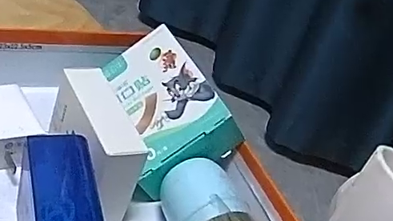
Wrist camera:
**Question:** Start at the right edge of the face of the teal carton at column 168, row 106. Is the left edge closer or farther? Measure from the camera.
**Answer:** farther

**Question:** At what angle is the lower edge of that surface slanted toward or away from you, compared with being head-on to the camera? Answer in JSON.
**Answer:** {"direction": "toward", "degrees": 36}

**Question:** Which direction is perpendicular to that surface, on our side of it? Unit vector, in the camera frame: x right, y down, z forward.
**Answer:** x=-0.35, y=-0.53, z=-0.77

